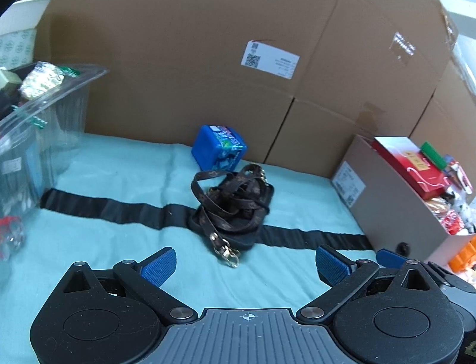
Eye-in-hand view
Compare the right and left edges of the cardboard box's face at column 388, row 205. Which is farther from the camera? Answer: left
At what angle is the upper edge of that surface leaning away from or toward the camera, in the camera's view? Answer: away by 4 degrees
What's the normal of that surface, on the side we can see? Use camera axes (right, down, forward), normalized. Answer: x=-0.95, y=-0.10, z=-0.28
